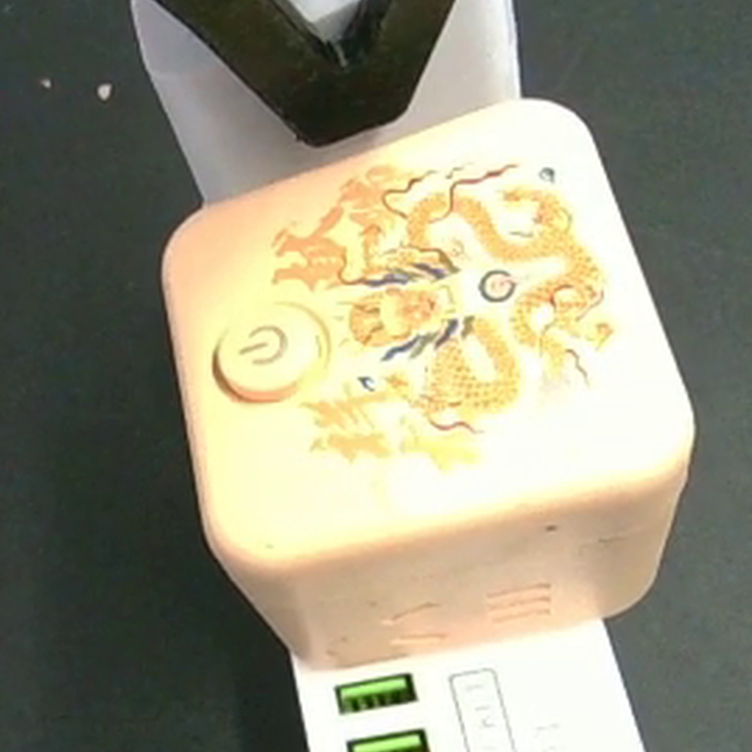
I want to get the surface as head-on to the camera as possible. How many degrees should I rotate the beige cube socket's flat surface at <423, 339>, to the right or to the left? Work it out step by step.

Normal (right, down, forward): [-0.13, -0.44, -0.89]
Result: turn it right by 6°

